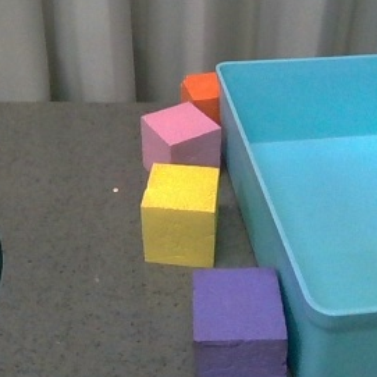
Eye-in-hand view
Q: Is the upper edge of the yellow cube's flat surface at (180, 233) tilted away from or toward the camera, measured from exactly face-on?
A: toward the camera
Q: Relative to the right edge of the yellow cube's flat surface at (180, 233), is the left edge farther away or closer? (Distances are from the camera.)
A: farther away
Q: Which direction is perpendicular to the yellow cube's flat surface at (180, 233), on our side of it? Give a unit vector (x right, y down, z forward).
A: x=-0.13, y=0.64, z=-0.76
